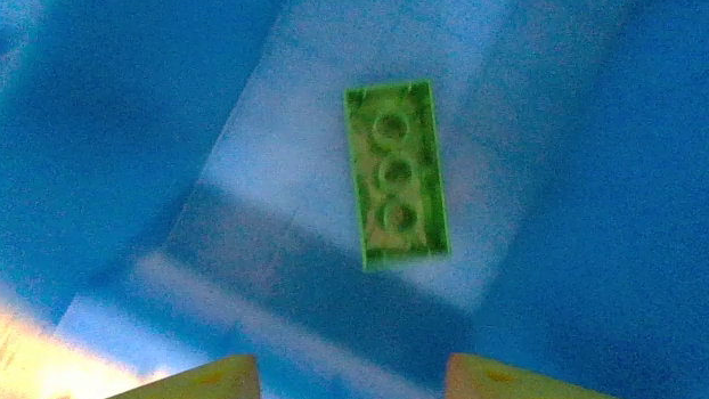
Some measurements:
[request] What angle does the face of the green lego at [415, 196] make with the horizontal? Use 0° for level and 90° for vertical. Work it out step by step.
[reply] Normal (right, down, forward): (0.01, 0.01, -1.00)
Up: (0.04, 0.00, -1.00)
Result: 2 degrees
